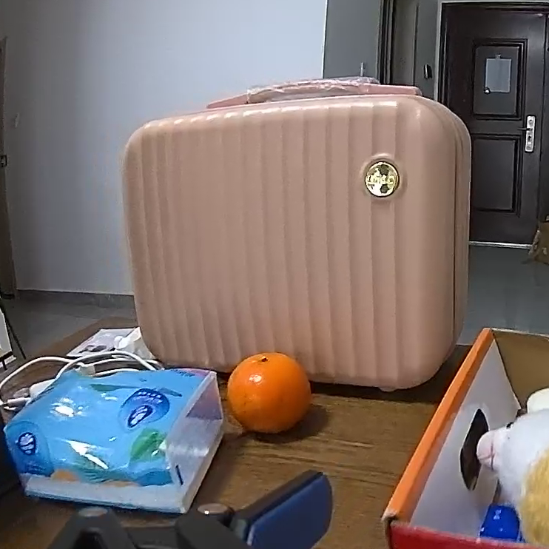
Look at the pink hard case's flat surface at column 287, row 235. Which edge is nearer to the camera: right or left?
The right edge
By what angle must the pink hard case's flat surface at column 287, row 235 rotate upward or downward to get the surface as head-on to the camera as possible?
Turn it 11° upward
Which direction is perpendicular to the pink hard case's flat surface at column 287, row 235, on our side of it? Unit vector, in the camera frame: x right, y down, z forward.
[-0.45, 0.24, -0.86]
